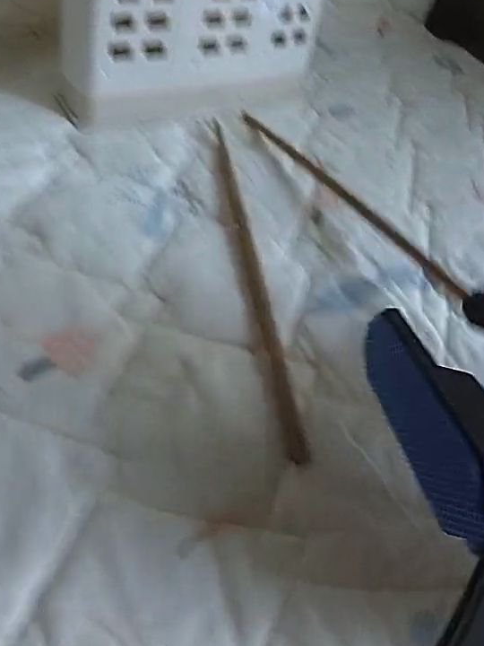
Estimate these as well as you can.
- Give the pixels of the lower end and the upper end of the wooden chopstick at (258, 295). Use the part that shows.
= (300, 466) and (212, 123)
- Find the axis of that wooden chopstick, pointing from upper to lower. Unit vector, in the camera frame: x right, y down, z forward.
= (0.17, 0.78, -0.61)
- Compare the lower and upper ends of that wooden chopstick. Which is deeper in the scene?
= The upper end.
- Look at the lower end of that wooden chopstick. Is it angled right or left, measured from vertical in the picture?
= Right.
